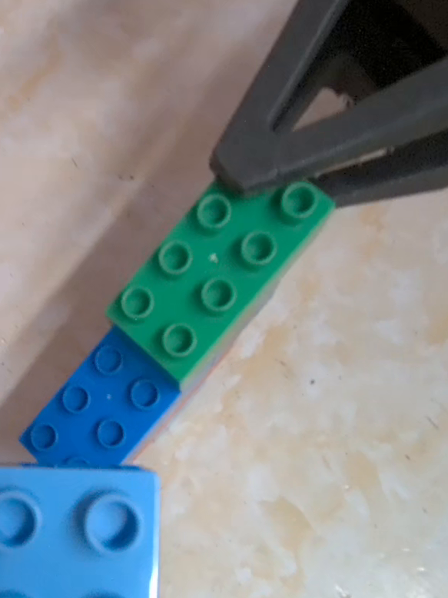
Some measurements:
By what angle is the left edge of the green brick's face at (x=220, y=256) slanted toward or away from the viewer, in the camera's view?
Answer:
0 degrees.
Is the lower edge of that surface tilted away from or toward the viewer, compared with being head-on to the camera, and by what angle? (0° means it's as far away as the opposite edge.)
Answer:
21 degrees toward the viewer.
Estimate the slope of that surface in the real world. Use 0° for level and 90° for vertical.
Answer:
20 degrees.
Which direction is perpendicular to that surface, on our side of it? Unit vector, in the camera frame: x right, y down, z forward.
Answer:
[0.01, -0.30, -0.95]
